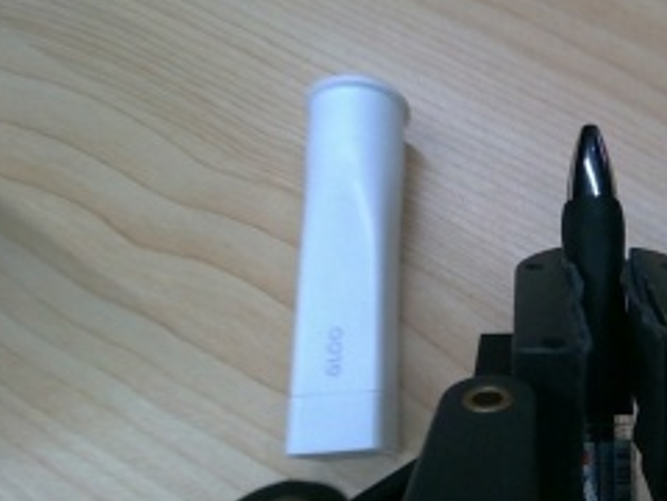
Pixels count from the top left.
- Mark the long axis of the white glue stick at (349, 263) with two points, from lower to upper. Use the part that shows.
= (341, 453) and (359, 76)
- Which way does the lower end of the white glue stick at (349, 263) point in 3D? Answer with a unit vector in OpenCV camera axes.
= (-0.05, 0.93, -0.37)
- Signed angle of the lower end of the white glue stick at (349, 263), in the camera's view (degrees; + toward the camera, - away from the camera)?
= 22
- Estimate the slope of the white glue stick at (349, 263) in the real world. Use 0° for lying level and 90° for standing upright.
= 2 degrees
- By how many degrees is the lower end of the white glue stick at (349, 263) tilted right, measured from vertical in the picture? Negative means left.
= -3
